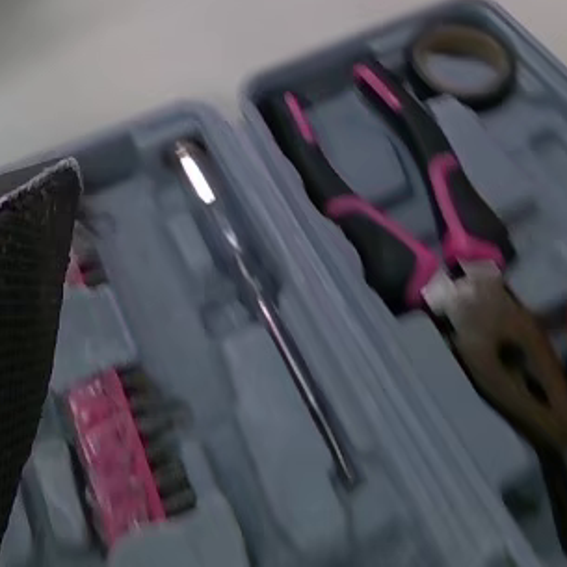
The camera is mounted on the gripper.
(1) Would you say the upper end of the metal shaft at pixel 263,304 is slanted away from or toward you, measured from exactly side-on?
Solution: away from me
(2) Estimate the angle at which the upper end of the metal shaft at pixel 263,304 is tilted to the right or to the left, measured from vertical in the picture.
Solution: 28° to the left
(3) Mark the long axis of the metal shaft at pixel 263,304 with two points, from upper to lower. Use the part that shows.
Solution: 179,142 and 356,483
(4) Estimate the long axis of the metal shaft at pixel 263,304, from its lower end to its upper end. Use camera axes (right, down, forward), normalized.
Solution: x=-0.44, y=-0.77, z=0.46
